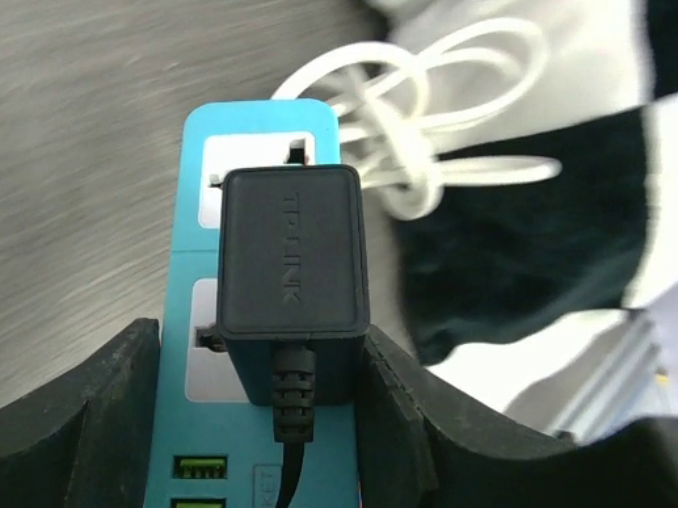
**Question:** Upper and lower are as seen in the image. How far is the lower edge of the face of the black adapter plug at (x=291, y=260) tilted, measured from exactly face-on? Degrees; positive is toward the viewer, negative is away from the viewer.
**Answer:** 26

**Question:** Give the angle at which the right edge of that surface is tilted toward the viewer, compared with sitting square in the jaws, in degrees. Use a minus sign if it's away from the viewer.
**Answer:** 6

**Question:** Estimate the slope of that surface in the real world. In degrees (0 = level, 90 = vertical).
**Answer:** 45 deg

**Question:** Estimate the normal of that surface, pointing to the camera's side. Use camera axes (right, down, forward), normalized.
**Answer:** [0.02, -0.44, -0.90]

